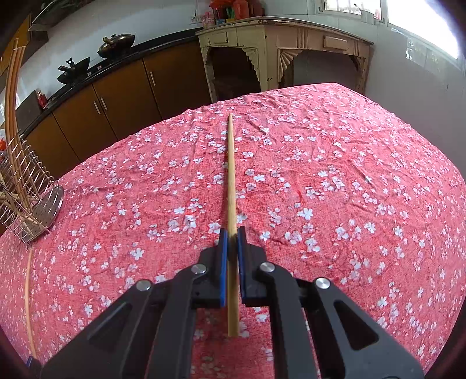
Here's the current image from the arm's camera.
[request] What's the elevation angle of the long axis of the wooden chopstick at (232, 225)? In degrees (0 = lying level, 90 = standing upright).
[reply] 0°.
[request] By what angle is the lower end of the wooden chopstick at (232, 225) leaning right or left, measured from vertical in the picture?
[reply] Right by 1°.
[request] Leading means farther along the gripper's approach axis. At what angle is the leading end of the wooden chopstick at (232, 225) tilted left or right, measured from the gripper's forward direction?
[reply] Left by 1°.
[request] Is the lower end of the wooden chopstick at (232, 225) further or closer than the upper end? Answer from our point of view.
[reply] Closer.
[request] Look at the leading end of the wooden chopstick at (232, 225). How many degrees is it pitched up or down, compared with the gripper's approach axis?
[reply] Up by 35°.
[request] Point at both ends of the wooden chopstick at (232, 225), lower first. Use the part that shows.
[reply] (233, 336) and (230, 113)
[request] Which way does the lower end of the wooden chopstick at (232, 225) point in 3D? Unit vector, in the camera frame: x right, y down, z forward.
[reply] (0.01, 0.77, -0.64)
